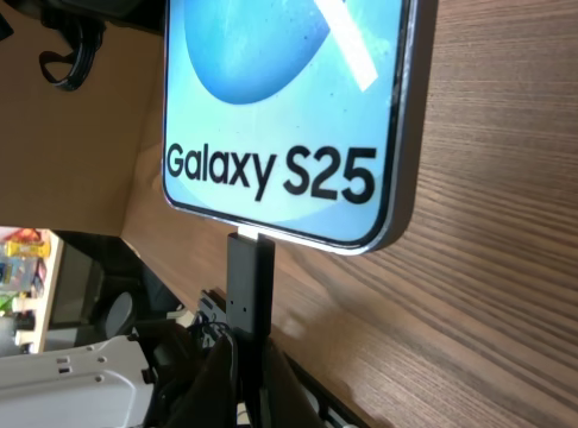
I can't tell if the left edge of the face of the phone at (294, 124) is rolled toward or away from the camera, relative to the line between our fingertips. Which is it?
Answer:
away
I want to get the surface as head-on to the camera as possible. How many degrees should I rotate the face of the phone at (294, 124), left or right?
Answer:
turn it right by 41 degrees
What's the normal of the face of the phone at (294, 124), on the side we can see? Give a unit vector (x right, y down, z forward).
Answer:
[-0.66, 0.06, -0.75]
